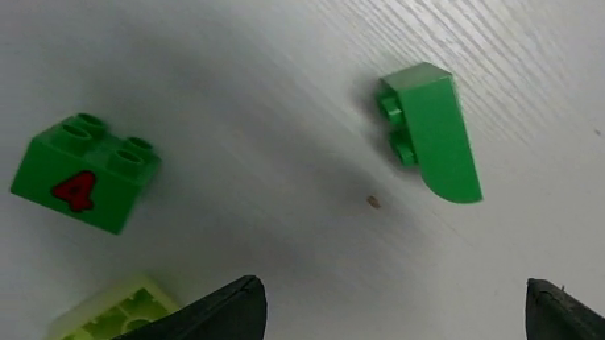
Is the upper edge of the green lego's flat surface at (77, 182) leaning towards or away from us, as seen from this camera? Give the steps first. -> Normal (right, down, forward): x=0.06, y=0.26, z=-0.96
Result: towards us
